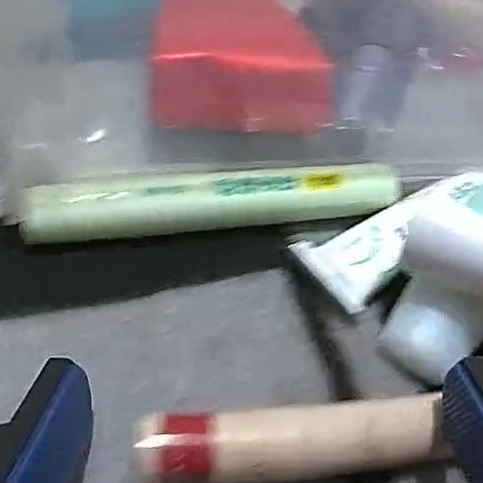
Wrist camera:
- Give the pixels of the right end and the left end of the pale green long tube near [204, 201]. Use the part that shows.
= [399, 187] and [10, 217]
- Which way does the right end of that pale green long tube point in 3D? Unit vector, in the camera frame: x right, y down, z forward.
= (0.97, -0.09, 0.24)
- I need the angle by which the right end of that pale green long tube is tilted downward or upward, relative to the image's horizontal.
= 4° up.
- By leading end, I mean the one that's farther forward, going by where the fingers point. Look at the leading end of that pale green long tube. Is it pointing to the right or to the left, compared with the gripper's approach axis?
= Right.
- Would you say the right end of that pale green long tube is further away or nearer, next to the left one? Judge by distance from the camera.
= Further away.
